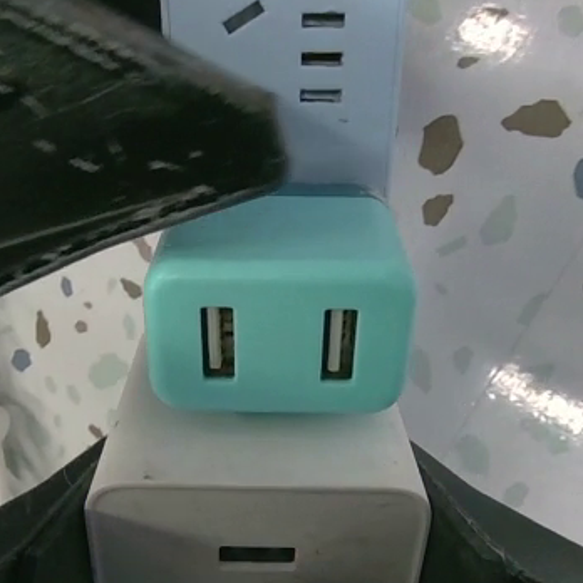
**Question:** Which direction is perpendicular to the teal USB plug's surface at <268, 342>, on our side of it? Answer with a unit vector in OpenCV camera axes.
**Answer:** x=-0.01, y=0.35, z=-0.94

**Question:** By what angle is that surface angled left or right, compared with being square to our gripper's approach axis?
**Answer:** Left by 3 deg

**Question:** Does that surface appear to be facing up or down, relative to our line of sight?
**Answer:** Down

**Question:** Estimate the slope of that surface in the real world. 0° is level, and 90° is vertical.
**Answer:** 30 deg

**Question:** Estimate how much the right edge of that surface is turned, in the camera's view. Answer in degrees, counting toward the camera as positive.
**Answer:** 2

